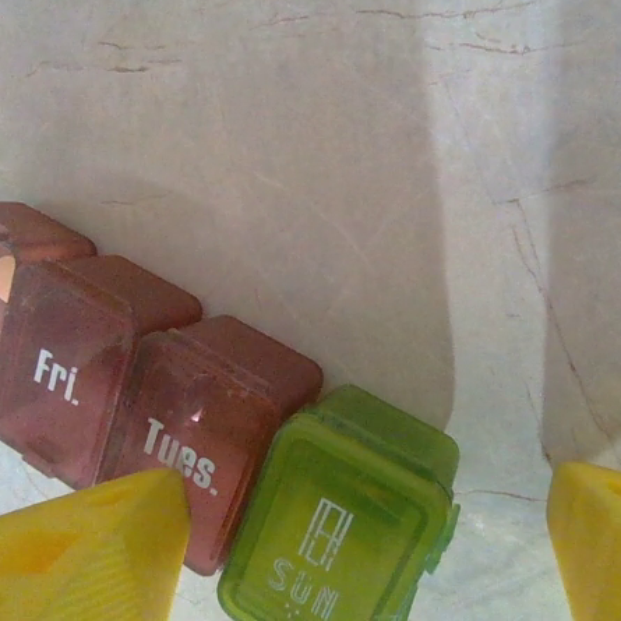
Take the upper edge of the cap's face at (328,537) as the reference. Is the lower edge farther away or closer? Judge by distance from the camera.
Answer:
farther away
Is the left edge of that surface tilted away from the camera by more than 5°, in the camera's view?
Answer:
yes
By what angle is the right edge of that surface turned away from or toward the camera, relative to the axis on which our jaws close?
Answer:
toward the camera by 18°
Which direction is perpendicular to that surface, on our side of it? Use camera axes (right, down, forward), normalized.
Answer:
[-0.40, 0.17, -0.90]
